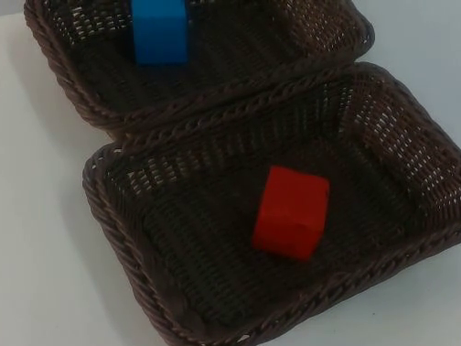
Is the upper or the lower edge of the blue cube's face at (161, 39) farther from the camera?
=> Lower.
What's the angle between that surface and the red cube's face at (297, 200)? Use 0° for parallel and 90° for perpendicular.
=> 82°.
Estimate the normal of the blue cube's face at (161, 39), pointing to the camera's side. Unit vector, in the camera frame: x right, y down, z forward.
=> (0.16, 0.71, -0.68)
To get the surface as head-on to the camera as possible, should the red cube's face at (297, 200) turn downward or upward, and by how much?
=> Turn it down by 35°.
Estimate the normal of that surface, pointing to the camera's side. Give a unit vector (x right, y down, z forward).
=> (0.11, -0.60, -0.79)
